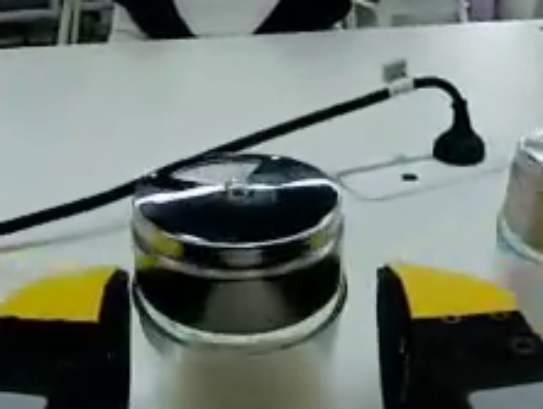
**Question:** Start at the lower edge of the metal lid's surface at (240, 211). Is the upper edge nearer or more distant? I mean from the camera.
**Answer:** More distant

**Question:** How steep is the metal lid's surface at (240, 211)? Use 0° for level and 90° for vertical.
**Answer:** 4°

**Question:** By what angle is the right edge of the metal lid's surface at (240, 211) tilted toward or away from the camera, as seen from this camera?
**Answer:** Toward the camera by 3°

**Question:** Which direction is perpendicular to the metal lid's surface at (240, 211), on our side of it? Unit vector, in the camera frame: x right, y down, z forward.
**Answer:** [0.00, -0.85, -0.52]

